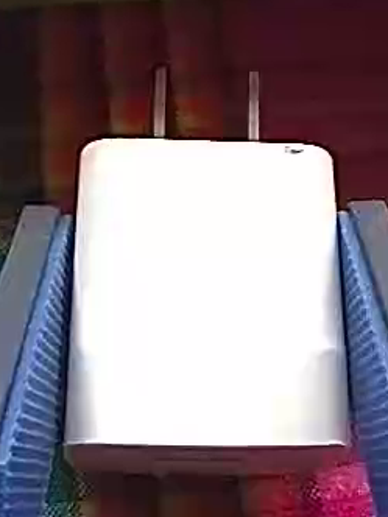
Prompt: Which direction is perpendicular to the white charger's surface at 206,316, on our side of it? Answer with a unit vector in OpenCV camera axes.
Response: (0.08, -0.38, -0.92)

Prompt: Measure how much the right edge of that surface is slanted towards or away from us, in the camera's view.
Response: Away from us by 6 degrees.

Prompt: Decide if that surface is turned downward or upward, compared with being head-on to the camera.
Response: Upward.

